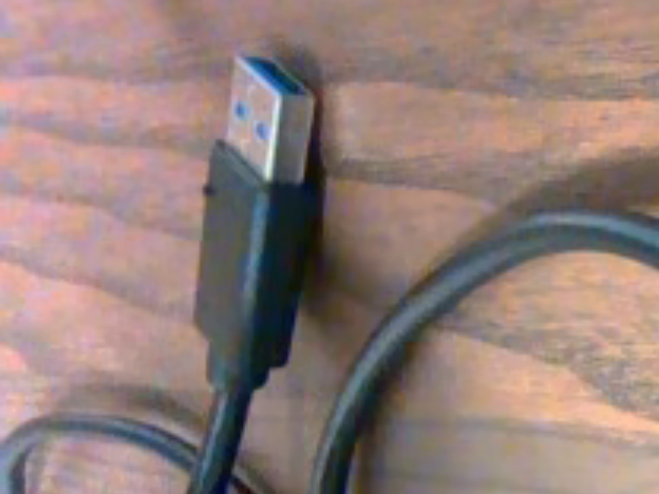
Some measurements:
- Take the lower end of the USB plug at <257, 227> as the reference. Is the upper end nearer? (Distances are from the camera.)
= Yes.
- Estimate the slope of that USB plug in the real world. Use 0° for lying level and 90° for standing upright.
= 4 degrees.
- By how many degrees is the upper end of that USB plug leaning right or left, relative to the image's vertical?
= Right by 5 degrees.
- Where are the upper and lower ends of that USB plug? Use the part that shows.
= <272, 62> and <241, 389>
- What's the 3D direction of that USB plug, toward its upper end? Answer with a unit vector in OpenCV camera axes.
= [0.13, -0.87, -0.47]
